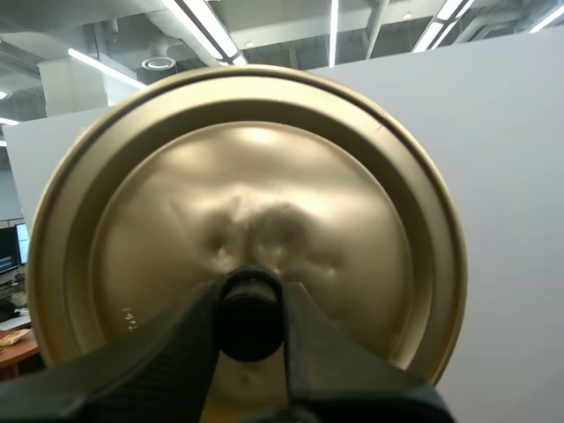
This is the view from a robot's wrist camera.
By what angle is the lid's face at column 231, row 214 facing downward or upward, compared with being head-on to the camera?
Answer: up by 2 deg
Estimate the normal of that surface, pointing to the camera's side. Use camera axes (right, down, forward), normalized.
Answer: (0.07, -0.04, -1.00)
